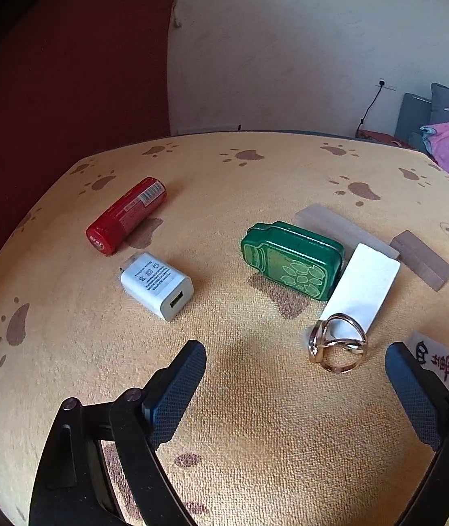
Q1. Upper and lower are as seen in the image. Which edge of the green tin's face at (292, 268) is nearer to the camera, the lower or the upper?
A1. Upper.

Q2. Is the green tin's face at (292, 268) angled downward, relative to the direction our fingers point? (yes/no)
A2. Yes.

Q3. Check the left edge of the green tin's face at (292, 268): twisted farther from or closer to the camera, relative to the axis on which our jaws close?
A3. Farther.

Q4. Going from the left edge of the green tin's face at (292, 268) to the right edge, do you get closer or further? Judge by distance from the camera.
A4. Closer.

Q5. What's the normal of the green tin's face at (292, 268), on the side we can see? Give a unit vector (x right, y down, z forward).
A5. x=-0.57, y=0.69, z=-0.45

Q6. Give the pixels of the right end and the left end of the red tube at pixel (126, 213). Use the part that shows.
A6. (162, 182) and (93, 247)

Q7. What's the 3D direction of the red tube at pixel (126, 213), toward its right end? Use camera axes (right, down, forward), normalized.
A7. x=0.41, y=-0.68, z=0.61

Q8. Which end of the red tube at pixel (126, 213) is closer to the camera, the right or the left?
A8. Left.

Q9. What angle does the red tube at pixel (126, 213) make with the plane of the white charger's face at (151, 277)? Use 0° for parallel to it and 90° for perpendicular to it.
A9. 1°.

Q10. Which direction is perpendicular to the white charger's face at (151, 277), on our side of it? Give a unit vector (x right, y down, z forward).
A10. x=-0.08, y=-0.67, z=-0.73

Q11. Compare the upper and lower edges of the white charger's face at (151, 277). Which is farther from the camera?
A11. Upper.

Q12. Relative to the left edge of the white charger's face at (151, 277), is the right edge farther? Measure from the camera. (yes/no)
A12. No.

